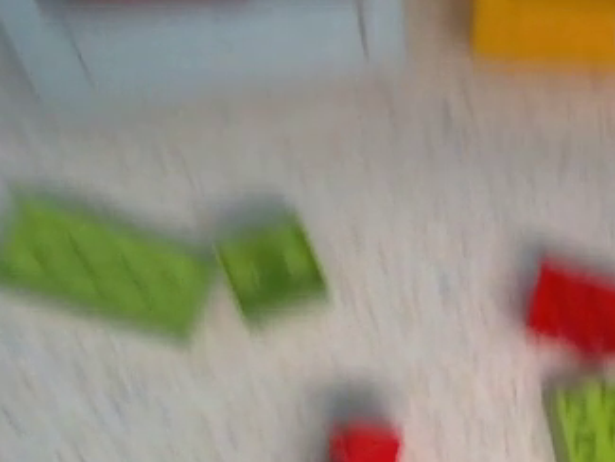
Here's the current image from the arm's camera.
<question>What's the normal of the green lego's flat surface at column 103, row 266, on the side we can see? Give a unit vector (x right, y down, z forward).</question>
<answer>[0.05, -0.15, -0.99]</answer>
